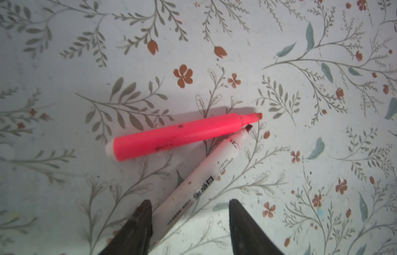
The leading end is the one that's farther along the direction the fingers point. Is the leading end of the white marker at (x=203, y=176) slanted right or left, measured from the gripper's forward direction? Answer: right
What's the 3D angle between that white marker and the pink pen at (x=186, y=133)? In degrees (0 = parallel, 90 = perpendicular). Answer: 26°
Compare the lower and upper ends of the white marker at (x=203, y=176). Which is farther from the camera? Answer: upper
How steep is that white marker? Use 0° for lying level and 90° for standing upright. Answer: 5°
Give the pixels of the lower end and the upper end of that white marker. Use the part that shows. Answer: (x=145, y=237) and (x=251, y=125)
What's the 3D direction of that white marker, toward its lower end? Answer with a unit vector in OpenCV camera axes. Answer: x=-0.72, y=0.62, z=-0.30
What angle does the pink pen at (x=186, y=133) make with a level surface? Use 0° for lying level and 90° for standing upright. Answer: 0°
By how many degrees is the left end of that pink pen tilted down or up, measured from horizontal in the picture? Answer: 15° down
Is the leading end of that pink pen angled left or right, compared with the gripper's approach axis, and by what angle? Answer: 73° right
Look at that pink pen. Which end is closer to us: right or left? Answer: left
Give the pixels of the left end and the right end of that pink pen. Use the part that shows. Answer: (x=106, y=154) and (x=261, y=113)
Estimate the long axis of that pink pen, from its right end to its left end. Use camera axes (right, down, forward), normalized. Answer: x=-0.93, y=0.23, z=-0.27
